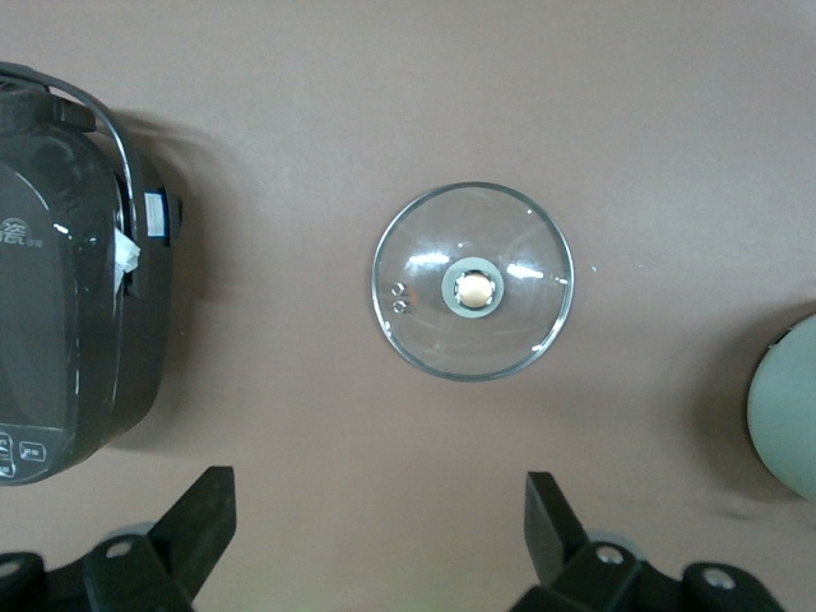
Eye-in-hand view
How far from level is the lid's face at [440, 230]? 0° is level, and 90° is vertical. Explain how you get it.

Normal (right, down, forward): x=-0.03, y=0.14, z=-0.99
Up: x=-0.03, y=0.14, z=-0.99
Result: 0°

